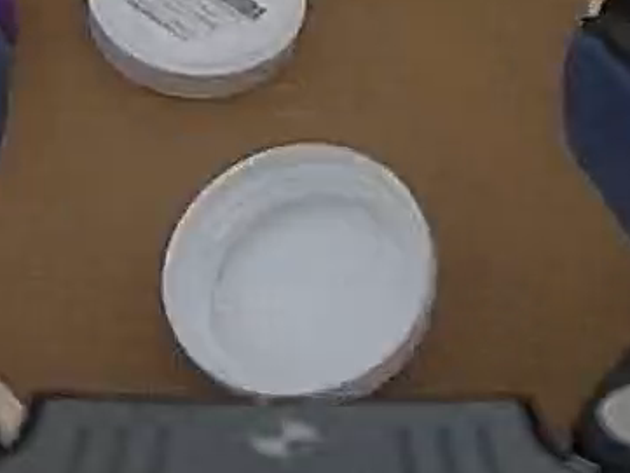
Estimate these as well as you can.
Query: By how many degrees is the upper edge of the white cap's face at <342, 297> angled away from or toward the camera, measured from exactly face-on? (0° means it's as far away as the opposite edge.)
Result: Away by 27 degrees
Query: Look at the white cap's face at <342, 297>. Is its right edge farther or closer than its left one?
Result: Farther
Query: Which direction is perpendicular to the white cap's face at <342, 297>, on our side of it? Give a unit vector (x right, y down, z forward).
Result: (0.12, -0.49, -0.86)
